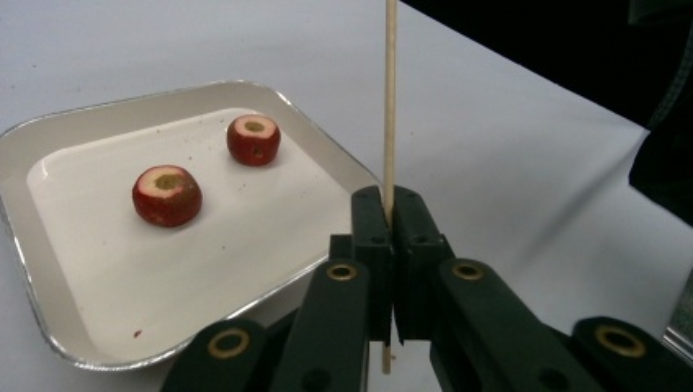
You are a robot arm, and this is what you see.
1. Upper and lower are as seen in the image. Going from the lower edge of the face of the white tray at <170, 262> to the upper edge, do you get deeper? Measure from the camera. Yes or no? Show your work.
Normal (right, down, forward): [0.19, -0.69, -0.70]
Result: yes
